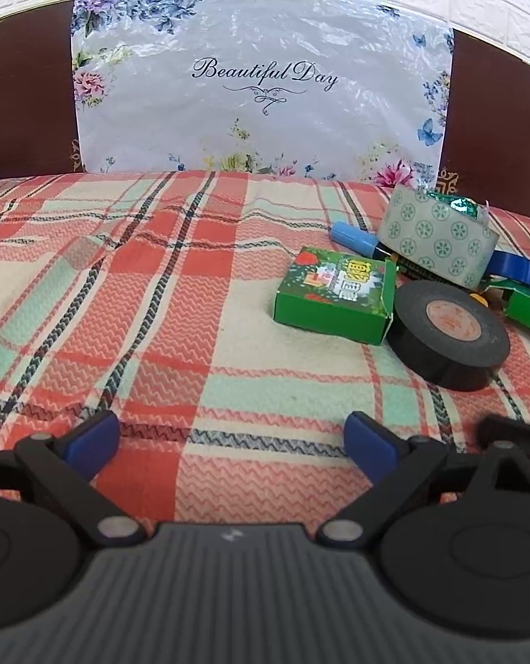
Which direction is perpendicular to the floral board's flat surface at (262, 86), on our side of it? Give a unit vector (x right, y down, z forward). (0.02, 0.60, -0.80)
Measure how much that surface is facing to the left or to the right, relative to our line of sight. 2 degrees to the right
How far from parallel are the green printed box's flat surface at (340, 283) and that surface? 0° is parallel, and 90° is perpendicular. 86 degrees
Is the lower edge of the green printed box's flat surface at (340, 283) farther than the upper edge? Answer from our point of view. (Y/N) N
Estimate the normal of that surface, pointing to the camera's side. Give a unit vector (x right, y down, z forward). (0.03, -0.75, -0.66)
